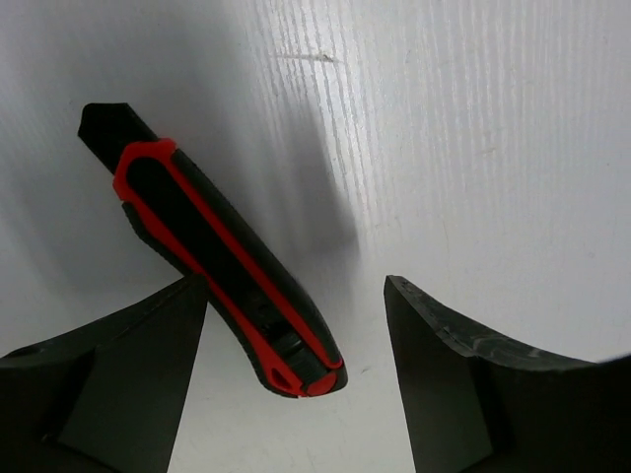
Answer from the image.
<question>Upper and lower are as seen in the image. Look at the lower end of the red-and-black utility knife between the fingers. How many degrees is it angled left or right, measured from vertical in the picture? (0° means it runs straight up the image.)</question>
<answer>Right by 39°</answer>
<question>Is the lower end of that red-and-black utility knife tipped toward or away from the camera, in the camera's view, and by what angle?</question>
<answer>Away from the camera by 21°</answer>
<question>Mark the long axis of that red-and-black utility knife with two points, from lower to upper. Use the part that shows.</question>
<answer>x=333, y=396 and x=92, y=101</answer>
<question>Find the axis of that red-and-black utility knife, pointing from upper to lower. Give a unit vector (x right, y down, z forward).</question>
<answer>x=0.51, y=0.76, z=0.39</answer>
